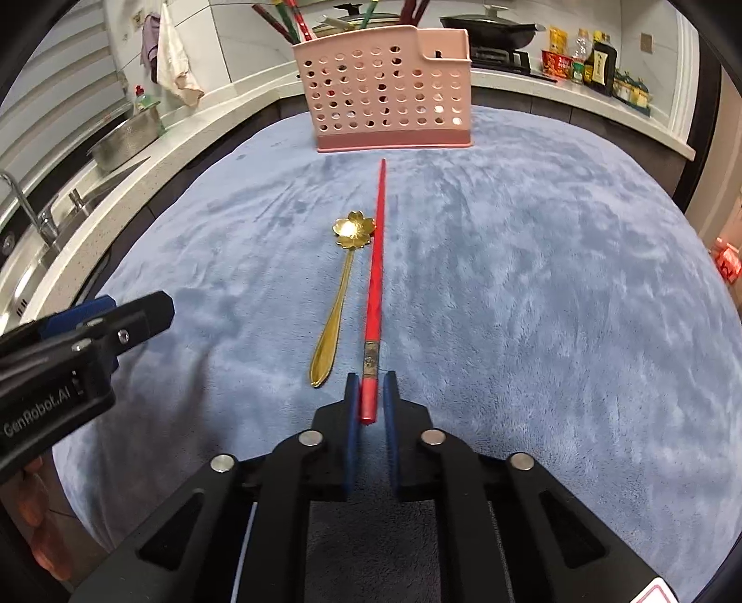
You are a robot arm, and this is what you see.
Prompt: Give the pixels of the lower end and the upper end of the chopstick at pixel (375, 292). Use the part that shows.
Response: (367, 425) and (383, 159)

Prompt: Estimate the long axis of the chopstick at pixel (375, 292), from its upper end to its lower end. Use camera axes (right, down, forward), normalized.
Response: (-0.06, 0.79, -0.61)

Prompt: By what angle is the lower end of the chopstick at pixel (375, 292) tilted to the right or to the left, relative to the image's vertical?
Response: to the left by 4 deg

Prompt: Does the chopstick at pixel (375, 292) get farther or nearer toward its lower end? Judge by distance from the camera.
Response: nearer

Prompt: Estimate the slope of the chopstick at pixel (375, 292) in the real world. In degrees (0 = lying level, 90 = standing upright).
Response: 0 deg

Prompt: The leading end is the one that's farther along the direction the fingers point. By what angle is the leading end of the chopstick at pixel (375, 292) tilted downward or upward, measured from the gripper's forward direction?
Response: upward by 39 deg

